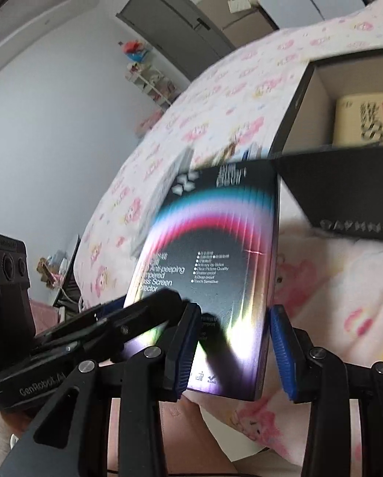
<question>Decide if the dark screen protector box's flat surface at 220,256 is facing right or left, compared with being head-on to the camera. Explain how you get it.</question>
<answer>Normal (right, down, forward): x=-0.44, y=-0.53, z=-0.72
Result: left</answer>
